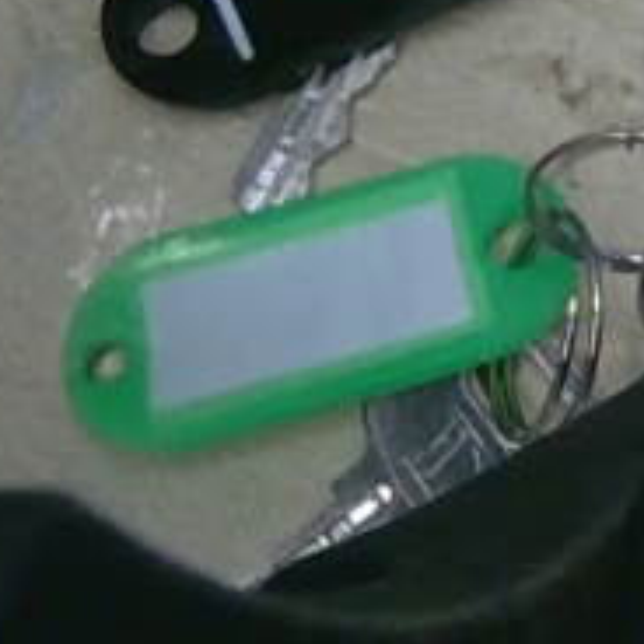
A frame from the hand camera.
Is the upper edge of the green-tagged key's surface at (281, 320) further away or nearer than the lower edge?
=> Further away.
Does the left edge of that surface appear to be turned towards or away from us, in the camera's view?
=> Away from us.
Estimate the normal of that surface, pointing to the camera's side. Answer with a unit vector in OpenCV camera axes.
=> [-0.21, -0.17, -0.96]
